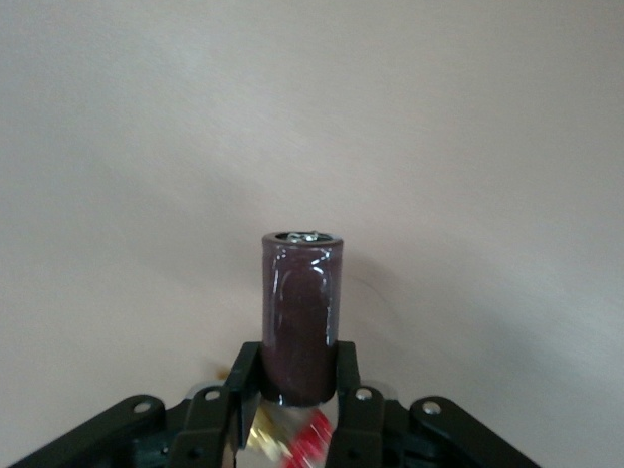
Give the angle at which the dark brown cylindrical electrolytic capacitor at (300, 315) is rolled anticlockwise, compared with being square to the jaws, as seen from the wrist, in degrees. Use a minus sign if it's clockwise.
-5
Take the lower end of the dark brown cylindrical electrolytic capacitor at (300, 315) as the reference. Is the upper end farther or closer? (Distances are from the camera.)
closer
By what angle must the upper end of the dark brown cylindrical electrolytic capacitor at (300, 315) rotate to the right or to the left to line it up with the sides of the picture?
turn it 4° left
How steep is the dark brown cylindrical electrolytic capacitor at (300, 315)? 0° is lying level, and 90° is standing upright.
2°
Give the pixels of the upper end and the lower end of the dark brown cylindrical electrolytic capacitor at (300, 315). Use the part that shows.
(305, 232) and (294, 405)
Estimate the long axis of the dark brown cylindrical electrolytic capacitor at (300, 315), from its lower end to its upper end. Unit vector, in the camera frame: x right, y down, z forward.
x=0.06, y=-0.99, z=-0.12
